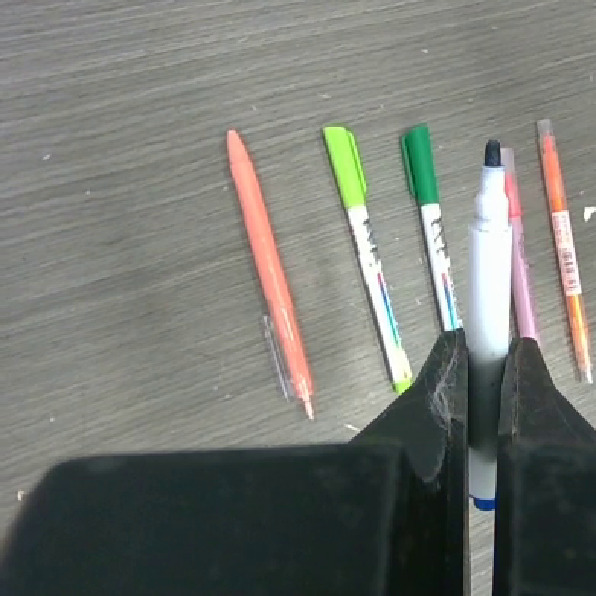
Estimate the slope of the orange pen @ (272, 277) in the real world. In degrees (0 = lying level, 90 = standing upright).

0°

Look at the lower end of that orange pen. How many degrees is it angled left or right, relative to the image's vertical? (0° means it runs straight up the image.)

right by 16°

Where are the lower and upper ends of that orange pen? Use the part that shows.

(312, 418) and (230, 130)

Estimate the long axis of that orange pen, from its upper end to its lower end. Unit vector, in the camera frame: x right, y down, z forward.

x=0.26, y=0.96, z=0.03

